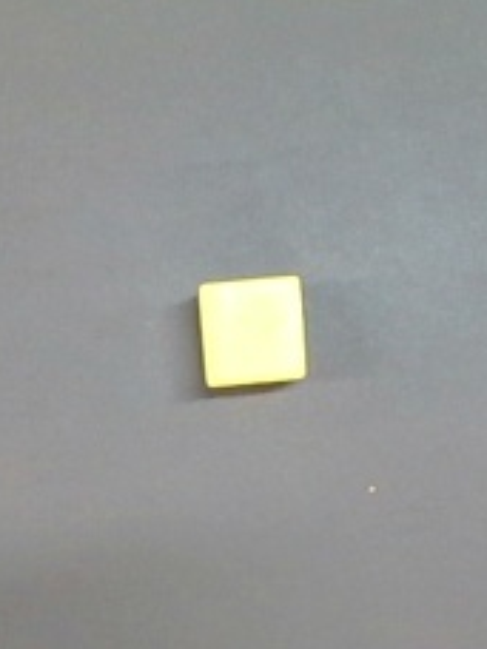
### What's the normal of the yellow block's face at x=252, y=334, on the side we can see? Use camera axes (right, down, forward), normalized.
x=0.03, y=-0.05, z=-1.00

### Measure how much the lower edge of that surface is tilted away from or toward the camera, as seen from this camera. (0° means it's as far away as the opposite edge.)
Toward by 3°.

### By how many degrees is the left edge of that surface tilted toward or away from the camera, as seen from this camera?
Toward by 2°.

